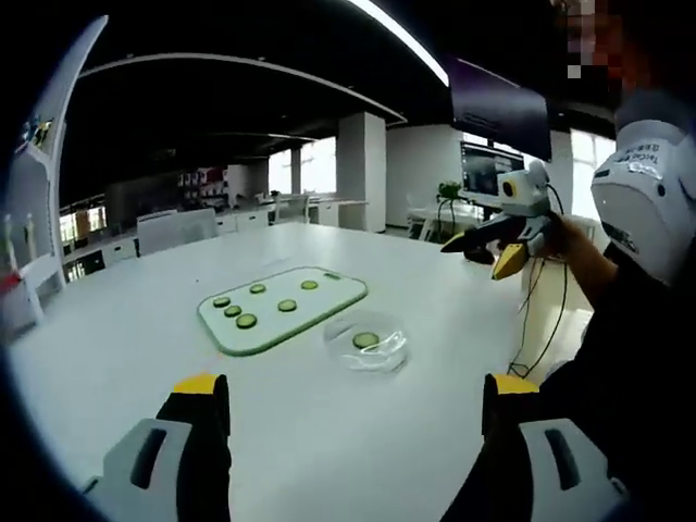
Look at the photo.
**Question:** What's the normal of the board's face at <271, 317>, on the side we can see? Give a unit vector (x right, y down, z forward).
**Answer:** [-0.01, -0.95, -0.30]

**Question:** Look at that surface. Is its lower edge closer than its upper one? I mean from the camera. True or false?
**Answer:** true

